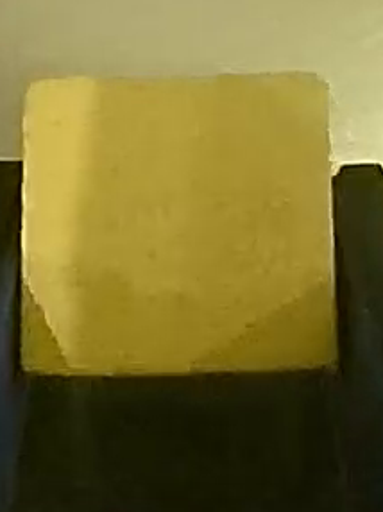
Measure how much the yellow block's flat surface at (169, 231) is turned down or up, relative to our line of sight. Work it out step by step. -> Normal (right, down, forward): x=-0.02, y=-0.07, z=-1.00
Result: 5 deg up
